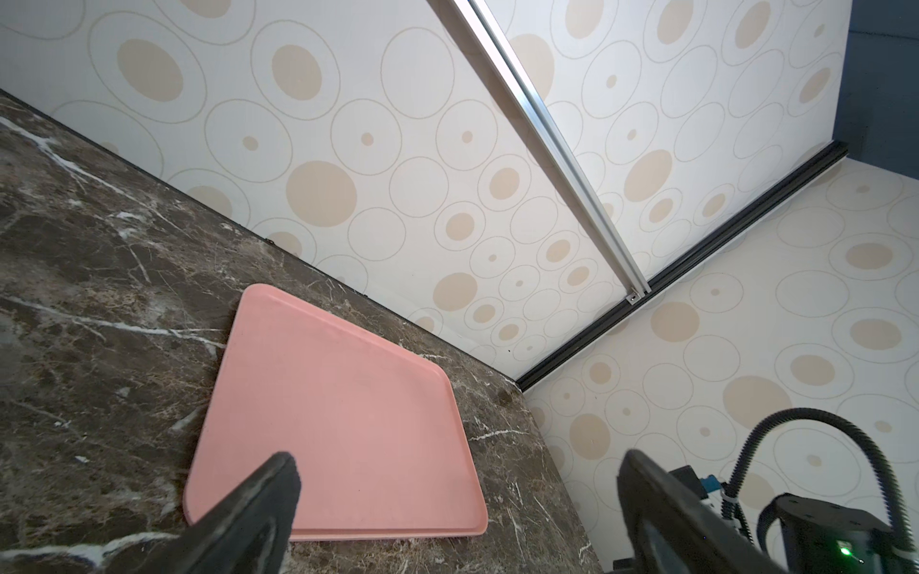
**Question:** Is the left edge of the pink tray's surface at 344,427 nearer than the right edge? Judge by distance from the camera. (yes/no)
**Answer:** Yes

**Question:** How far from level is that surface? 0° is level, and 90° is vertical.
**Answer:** 1°

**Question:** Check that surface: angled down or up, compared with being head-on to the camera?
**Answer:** Up

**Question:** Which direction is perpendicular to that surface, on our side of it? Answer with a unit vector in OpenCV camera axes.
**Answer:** [0.73, -0.63, -0.28]

